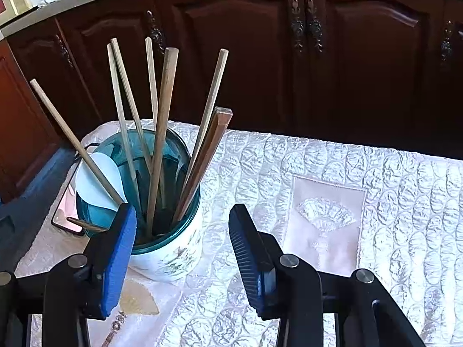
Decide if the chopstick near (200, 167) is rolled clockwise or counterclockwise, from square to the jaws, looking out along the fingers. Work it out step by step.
Ends: lower (173, 226); upper (225, 107)
Axis, upper to lower (right, down, forward): x=-0.37, y=0.65, z=0.67
Fingers: x=-0.19, y=-0.36, z=0.91
Result: CW.
